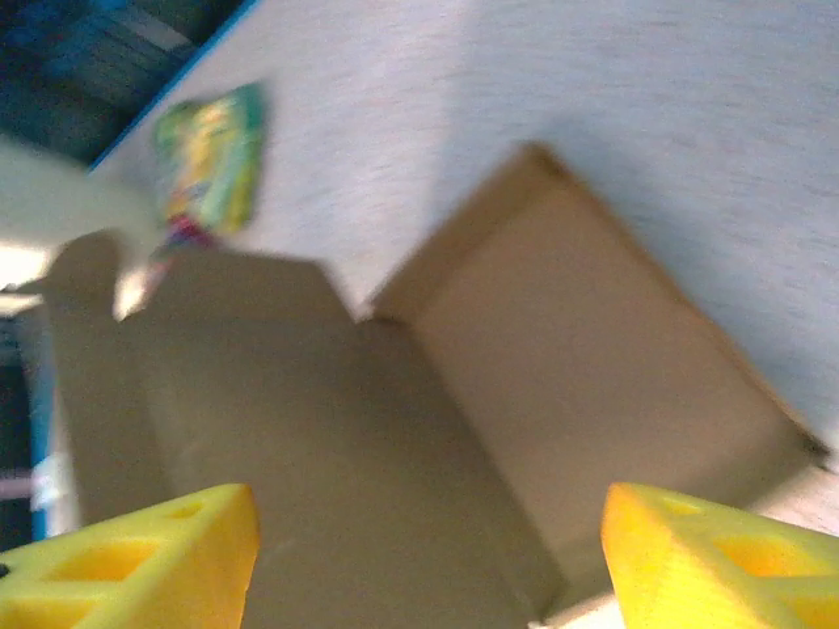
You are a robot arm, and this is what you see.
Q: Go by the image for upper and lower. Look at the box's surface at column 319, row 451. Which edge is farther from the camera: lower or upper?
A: The upper edge.
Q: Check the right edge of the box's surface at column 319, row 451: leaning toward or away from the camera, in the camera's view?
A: Away from the camera.
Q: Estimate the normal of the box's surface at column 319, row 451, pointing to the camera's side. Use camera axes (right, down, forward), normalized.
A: (0.60, -0.64, -0.47)
